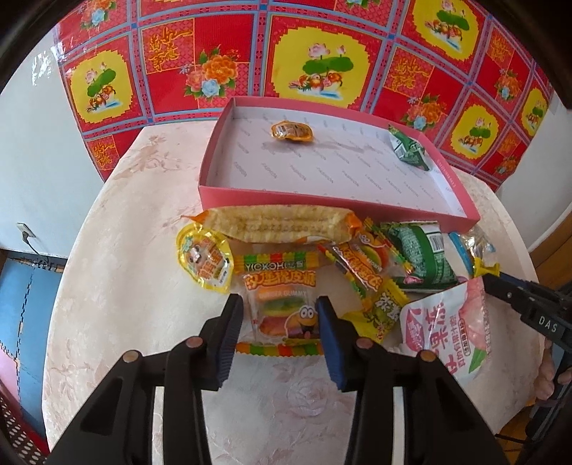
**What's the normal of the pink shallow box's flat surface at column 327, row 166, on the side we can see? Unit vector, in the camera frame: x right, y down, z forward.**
(0.14, -0.55, -0.82)

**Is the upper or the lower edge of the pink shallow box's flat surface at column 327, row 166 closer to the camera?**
lower

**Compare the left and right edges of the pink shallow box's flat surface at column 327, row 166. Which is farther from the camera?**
right

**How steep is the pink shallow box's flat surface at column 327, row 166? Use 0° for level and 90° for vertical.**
1°

